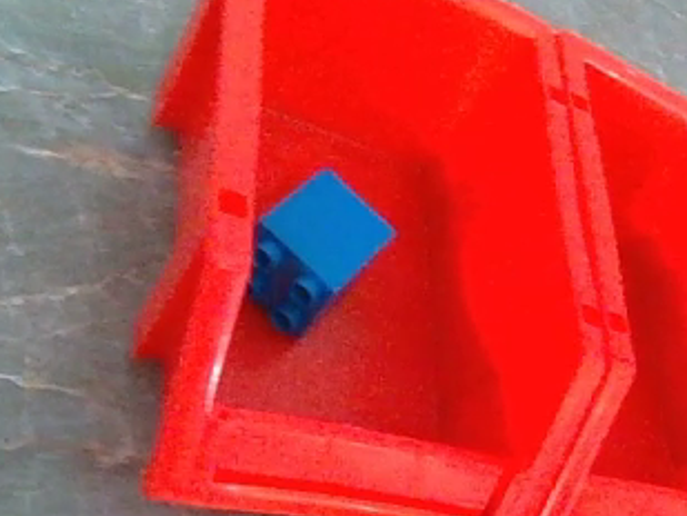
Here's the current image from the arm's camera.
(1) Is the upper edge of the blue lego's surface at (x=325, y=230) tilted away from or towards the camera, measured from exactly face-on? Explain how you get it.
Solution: Normal (right, down, forward): (0.44, -0.52, -0.73)
Result: away from the camera
